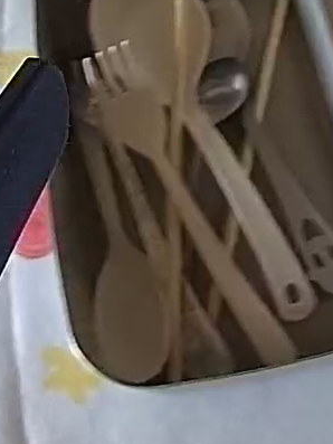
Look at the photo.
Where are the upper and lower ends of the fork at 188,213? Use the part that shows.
97,54 and 289,363
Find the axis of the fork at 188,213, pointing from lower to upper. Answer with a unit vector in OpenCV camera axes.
[-0.49, -0.86, 0.12]
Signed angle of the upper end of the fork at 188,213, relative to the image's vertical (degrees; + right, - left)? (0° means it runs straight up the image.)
-32
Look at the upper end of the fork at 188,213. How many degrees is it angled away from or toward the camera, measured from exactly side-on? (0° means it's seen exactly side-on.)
7 deg away from the camera.
